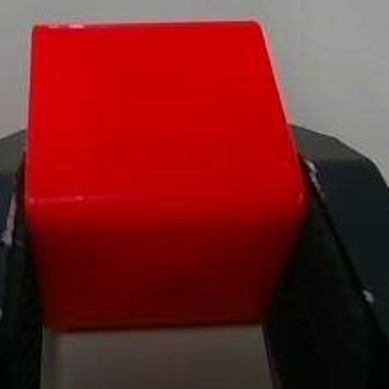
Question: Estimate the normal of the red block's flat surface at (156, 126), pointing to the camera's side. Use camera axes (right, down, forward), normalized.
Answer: [0.11, -0.50, -0.86]

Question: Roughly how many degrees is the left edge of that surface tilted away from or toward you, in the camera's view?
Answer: 4 deg toward me

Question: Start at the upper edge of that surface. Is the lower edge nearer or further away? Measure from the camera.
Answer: nearer

